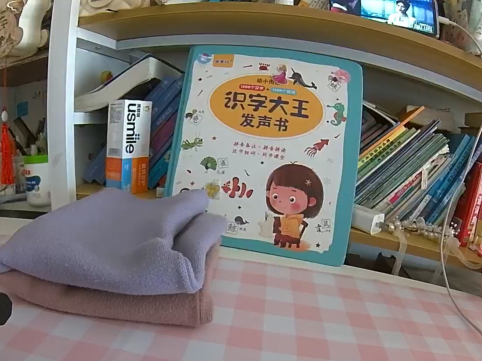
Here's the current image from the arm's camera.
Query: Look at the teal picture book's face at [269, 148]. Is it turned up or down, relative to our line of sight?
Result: up
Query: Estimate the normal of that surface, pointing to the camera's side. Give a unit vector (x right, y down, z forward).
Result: x=-0.12, y=-0.17, z=-0.98
